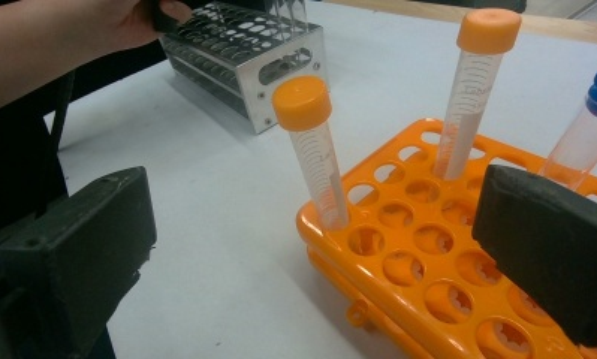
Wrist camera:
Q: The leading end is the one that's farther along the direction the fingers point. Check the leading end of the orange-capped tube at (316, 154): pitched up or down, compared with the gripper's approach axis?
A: Down.
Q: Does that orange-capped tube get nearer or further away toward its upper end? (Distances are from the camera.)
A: Nearer.
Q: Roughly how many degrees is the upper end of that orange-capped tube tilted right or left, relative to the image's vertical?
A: 17 deg left.
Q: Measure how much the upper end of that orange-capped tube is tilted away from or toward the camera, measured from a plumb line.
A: 5 deg toward.
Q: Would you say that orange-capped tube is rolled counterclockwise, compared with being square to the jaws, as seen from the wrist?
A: Yes.
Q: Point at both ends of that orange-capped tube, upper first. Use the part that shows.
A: (293, 78) and (338, 229)
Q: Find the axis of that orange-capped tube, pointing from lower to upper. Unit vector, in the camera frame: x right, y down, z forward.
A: x=-0.25, y=-0.63, z=-0.74
